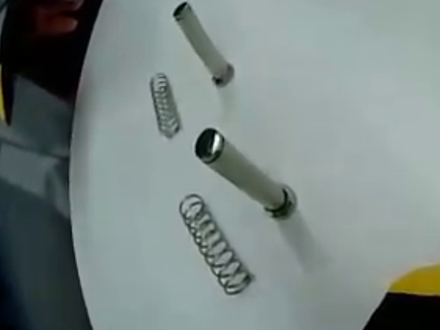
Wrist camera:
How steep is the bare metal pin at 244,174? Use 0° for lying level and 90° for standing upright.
89°

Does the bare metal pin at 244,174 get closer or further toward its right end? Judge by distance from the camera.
Further

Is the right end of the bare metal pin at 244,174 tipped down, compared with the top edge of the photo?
Yep

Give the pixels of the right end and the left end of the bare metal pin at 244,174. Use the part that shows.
293,210 and 199,136

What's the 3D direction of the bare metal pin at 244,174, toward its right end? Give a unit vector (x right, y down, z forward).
(0.59, 0.40, 0.70)

